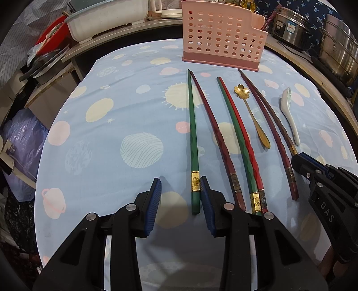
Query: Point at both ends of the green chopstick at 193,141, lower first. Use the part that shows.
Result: 196,214 and 188,69
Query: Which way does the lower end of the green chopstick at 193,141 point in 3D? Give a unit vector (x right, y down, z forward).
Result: x=-0.02, y=0.85, z=-0.53
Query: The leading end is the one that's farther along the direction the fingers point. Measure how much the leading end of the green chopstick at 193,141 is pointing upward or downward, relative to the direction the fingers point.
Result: up by 42 deg
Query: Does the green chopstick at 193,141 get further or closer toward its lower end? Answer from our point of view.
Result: closer
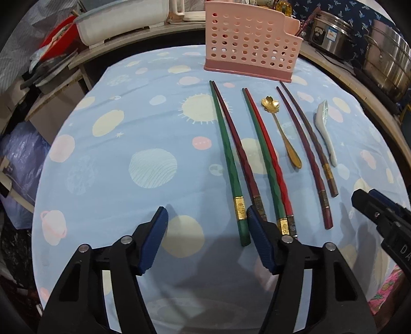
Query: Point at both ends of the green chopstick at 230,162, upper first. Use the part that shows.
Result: 210,80 and 246,245
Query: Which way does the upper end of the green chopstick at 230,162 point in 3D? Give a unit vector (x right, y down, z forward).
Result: x=-0.09, y=-0.83, z=0.54
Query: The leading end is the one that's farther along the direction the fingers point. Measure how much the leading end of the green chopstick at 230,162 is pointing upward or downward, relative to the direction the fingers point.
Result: up by 42 deg
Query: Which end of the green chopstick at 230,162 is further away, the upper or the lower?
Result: upper
